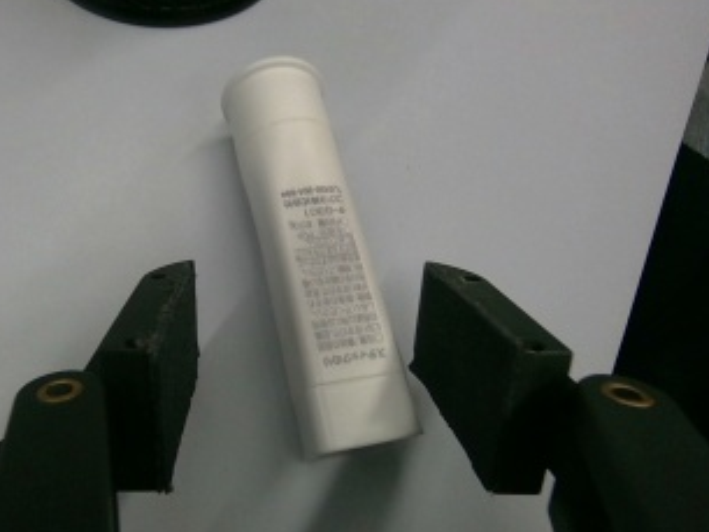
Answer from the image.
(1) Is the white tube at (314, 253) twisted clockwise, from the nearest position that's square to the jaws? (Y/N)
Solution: N
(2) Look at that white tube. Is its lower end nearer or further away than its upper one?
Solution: Nearer
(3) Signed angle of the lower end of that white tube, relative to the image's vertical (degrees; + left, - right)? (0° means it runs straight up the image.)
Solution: -15
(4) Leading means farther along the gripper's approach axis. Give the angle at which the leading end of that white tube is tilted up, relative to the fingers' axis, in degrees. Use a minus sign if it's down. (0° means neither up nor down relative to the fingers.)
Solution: 47
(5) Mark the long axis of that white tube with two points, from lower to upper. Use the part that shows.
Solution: (365, 446) and (264, 60)
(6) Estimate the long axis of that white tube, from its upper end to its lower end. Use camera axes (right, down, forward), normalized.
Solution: (0.26, 0.89, -0.37)
